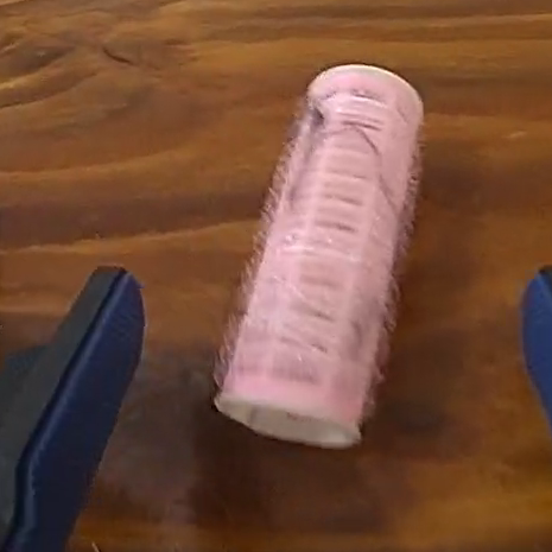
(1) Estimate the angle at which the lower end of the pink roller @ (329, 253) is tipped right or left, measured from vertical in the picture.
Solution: left by 11 deg
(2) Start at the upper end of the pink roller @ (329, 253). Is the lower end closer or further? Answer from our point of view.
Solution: closer
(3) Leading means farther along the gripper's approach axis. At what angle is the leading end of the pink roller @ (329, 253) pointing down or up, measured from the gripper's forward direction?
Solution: up by 36 deg
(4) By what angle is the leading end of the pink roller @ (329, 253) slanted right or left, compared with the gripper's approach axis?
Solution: right by 12 deg
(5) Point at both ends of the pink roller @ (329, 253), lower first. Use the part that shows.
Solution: (291, 440) and (366, 65)
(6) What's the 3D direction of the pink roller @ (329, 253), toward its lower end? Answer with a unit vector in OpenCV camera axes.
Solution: x=-0.21, y=0.89, z=-0.39
